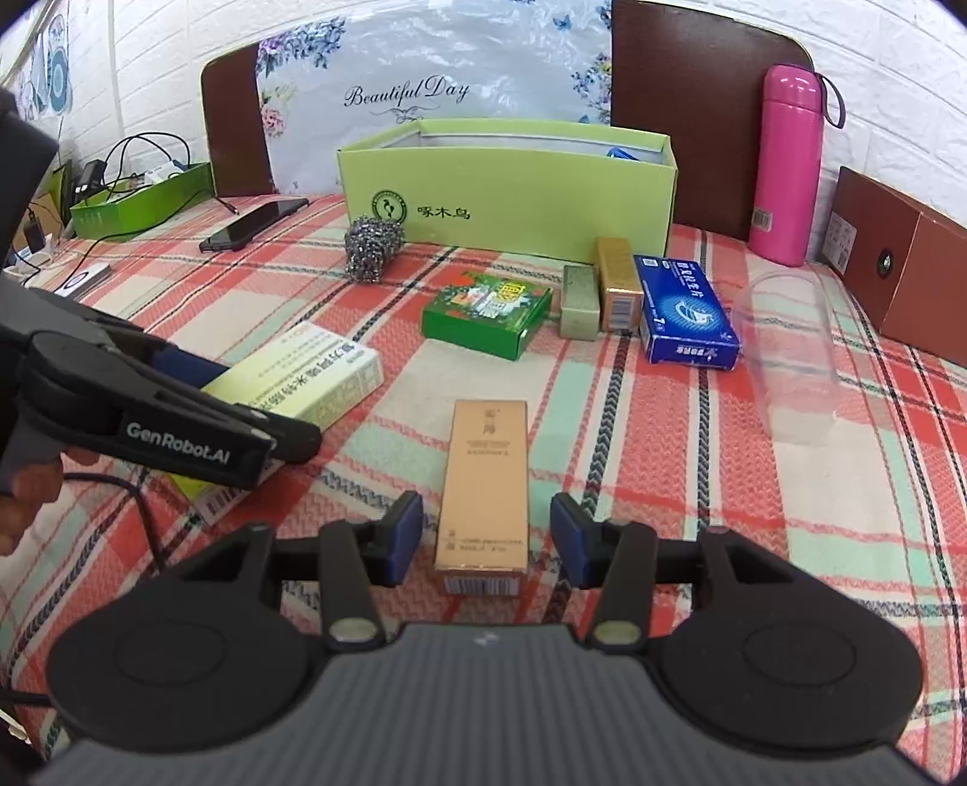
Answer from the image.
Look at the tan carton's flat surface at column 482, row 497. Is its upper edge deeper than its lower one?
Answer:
Yes.
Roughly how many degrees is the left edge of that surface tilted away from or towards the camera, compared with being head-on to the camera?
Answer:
Away from the camera by 2°.
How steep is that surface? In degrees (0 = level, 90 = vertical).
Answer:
1°.
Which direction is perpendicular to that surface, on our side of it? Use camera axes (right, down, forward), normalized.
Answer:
(-0.03, -0.74, -0.67)
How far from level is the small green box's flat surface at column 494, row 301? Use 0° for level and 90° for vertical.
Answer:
1°.
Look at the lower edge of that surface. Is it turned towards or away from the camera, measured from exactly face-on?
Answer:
Towards the camera.
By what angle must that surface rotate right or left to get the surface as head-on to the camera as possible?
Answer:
Turn it left by 1°.
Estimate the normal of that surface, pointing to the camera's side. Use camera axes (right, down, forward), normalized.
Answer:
(0.00, -0.75, -0.66)
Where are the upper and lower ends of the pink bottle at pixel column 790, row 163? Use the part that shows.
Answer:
column 792, row 62 and column 777, row 264
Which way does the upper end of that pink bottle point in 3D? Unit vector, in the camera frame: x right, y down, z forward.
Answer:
(-0.05, -0.83, -0.55)
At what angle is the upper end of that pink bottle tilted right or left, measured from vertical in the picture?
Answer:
Right by 4°.
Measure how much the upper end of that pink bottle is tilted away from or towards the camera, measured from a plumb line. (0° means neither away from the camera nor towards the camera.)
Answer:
Away from the camera by 5°.
